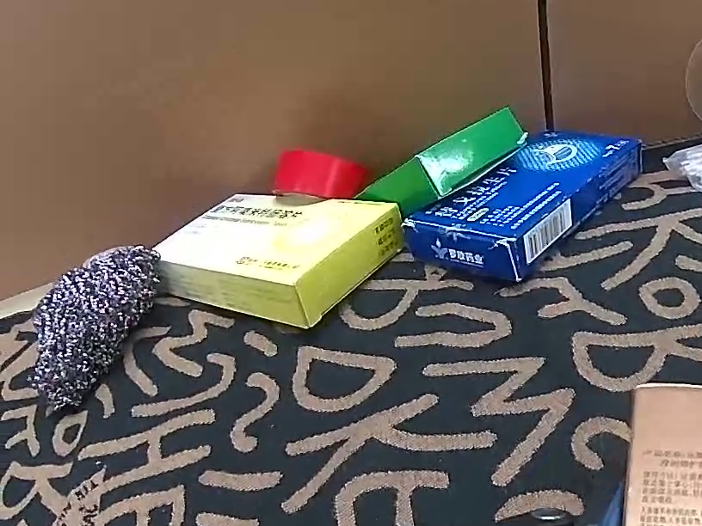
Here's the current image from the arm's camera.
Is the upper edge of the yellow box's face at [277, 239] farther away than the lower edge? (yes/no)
Yes
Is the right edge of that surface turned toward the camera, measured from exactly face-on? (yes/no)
Yes
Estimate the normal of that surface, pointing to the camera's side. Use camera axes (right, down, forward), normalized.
(-0.26, -0.86, -0.44)
